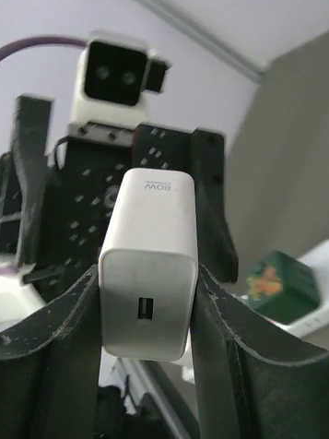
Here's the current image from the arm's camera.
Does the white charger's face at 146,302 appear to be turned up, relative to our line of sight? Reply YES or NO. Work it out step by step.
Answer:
Normal (right, down, forward): x=-0.03, y=0.49, z=-0.87
Result: NO
